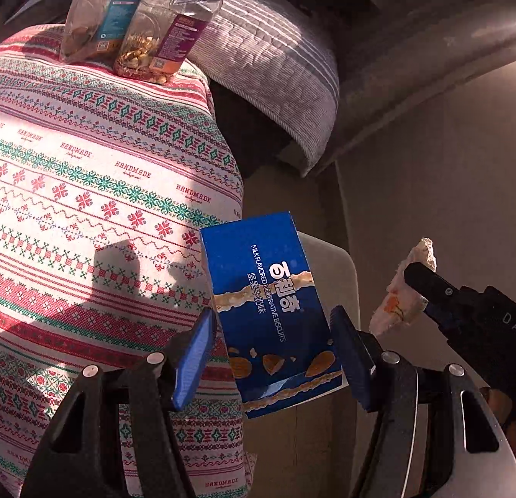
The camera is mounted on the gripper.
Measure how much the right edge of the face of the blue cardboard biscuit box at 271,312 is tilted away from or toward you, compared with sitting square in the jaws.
Away by 6°
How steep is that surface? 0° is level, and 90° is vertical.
31°
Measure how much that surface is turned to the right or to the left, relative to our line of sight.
Right by 7°
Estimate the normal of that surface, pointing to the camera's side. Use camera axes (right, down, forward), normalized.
x=0.06, y=-0.39, z=-0.92
